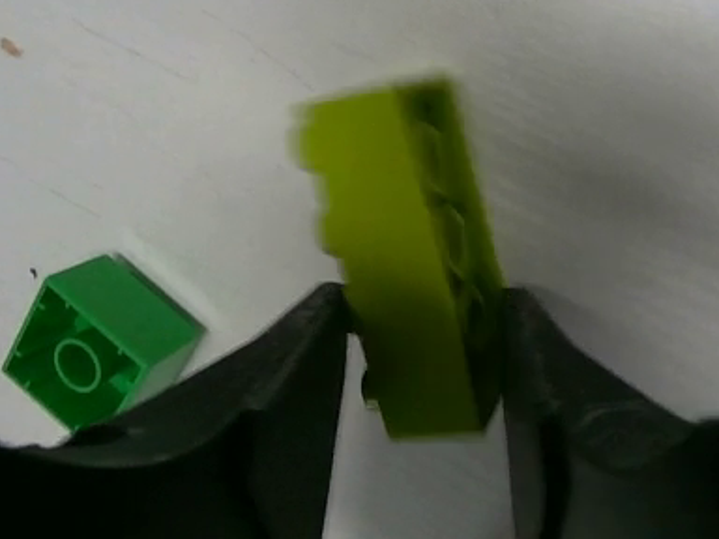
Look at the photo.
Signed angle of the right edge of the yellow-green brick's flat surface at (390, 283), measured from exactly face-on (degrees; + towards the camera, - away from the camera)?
13

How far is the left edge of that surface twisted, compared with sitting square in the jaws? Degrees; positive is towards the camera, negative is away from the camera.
-7

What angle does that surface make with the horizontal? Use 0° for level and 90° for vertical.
9°

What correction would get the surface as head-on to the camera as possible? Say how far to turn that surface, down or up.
turn it up by 20°

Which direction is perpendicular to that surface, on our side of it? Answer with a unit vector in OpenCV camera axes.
[-0.25, 0.31, -0.92]

